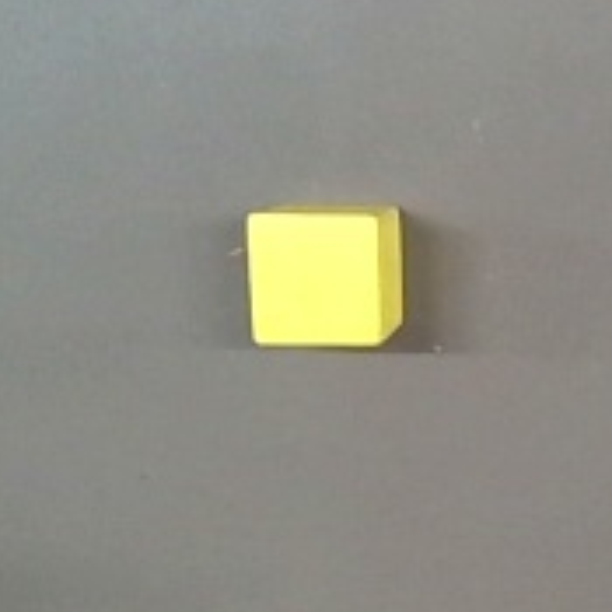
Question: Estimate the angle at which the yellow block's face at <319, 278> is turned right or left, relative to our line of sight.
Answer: Left by 11°

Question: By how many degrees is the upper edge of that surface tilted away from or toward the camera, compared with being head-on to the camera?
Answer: Toward by 7°

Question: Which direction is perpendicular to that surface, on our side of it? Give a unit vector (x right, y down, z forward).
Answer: [-0.20, 0.14, -0.97]

